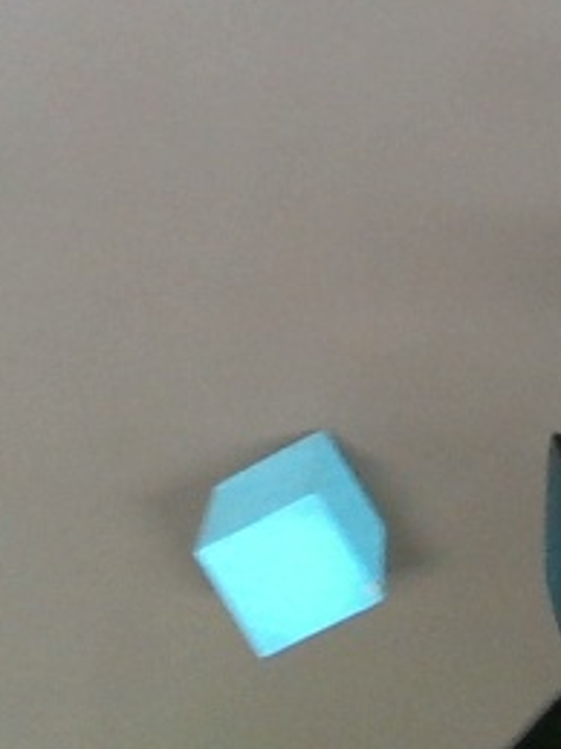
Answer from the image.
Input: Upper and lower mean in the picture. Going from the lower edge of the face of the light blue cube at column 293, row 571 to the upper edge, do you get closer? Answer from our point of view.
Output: Yes.
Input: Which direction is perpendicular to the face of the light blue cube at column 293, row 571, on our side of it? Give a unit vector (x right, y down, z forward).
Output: [-0.12, 0.37, -0.92]
